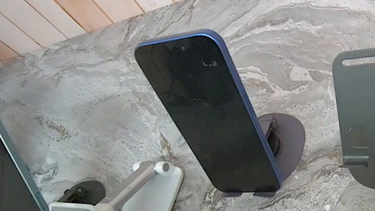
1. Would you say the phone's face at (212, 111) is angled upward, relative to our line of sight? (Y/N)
N
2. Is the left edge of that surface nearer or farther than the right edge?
Farther.
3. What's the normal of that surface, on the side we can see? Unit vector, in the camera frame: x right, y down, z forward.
[-0.44, 0.60, -0.67]
